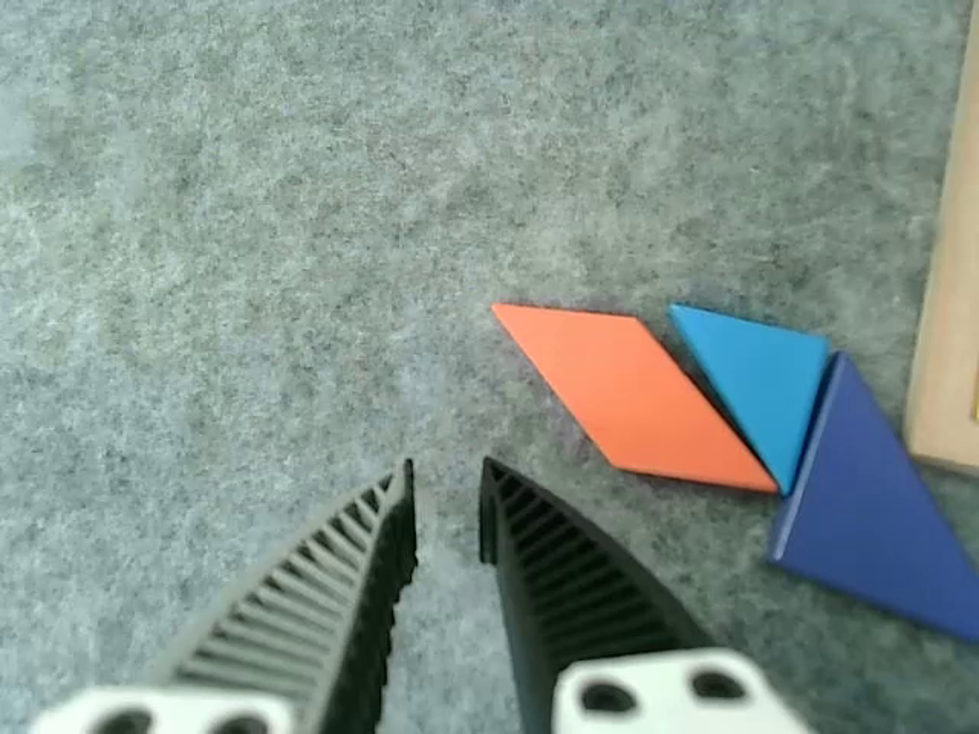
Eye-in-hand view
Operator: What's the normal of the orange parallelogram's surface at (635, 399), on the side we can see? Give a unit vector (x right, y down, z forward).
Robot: (-0.22, -0.11, -0.97)
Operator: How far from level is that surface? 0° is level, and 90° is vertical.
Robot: 6 degrees
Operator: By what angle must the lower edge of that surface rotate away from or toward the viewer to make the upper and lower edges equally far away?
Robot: turn it away from the viewer by 4 degrees
